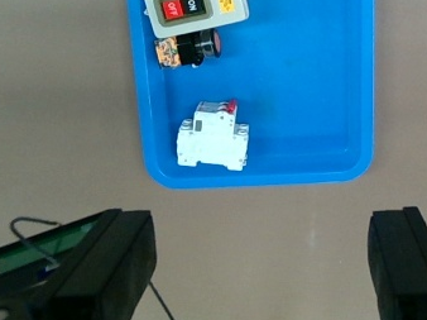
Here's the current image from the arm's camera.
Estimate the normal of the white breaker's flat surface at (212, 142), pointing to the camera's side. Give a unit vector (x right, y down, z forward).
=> [-0.11, 0.38, -0.92]
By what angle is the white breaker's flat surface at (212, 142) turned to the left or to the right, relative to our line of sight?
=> left by 7 degrees
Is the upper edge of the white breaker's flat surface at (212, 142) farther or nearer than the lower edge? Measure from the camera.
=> nearer
